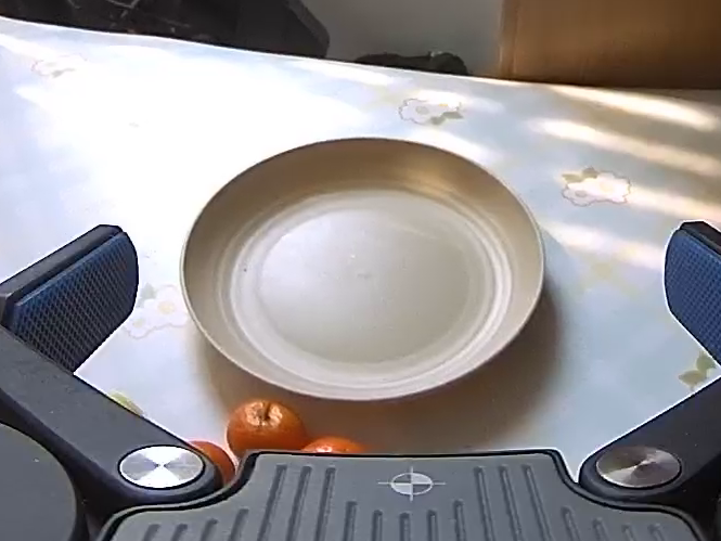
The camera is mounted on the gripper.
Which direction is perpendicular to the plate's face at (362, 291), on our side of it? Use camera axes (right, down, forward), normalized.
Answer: [-0.06, -0.65, -0.75]
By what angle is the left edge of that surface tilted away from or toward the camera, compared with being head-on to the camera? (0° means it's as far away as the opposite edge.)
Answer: Away by 4°
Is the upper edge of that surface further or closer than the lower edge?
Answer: Further
